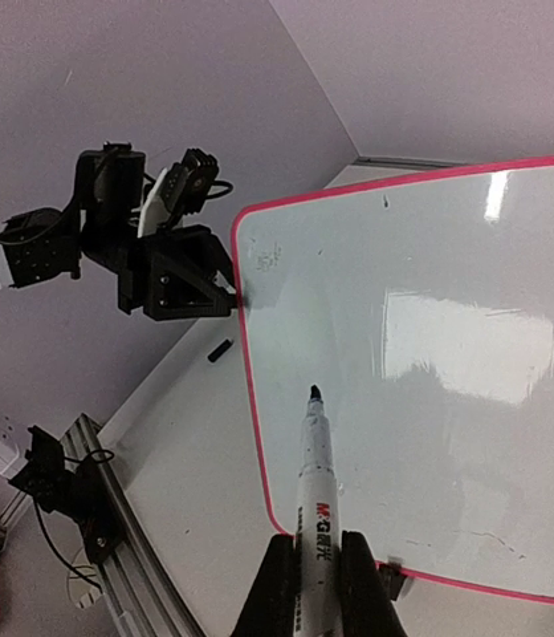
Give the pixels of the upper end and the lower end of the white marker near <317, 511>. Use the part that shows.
<317, 386> and <317, 636>
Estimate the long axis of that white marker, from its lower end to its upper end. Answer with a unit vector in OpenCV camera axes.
(0.08, -0.47, 0.88)
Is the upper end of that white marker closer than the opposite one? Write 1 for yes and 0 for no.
0
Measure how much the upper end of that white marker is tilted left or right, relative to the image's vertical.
0 degrees.
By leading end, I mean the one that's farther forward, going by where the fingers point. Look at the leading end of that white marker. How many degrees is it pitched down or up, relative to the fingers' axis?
1 degree up.
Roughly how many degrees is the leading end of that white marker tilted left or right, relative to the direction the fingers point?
0 degrees.
